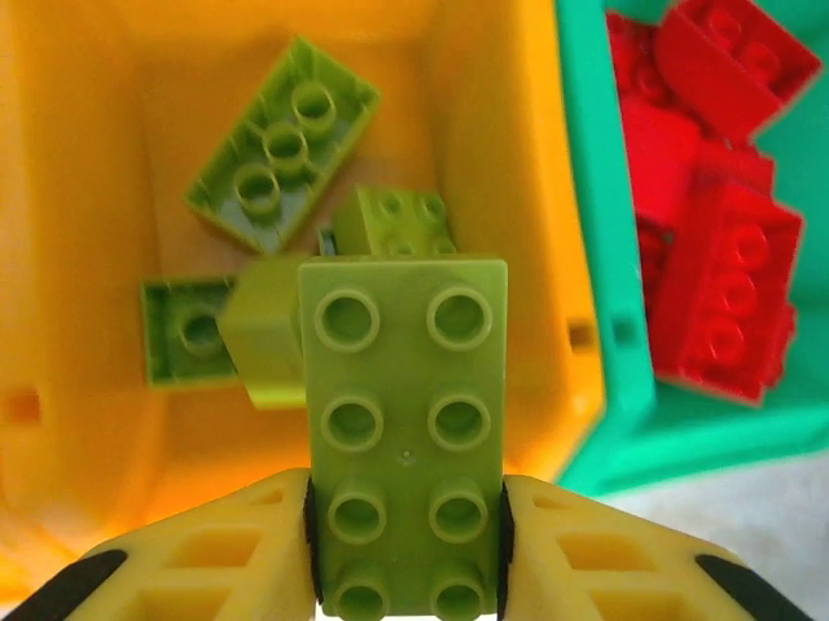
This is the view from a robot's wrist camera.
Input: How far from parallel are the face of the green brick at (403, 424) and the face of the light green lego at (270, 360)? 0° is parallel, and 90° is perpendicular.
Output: 25°.
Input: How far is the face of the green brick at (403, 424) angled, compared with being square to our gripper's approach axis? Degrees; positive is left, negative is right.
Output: 0
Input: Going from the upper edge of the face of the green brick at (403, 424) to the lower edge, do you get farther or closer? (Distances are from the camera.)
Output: Farther.
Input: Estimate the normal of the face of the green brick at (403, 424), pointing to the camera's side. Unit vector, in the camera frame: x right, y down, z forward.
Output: [0.01, 0.17, -0.99]
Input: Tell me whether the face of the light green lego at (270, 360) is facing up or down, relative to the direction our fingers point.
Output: Down.
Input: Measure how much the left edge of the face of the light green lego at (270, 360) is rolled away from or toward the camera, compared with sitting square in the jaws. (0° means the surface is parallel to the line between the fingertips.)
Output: 4° away.
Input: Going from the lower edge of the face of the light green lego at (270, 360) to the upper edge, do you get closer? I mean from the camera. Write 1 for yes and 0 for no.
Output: 1
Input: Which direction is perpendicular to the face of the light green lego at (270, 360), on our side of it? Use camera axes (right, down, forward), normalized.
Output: [-0.06, 0.56, -0.82]
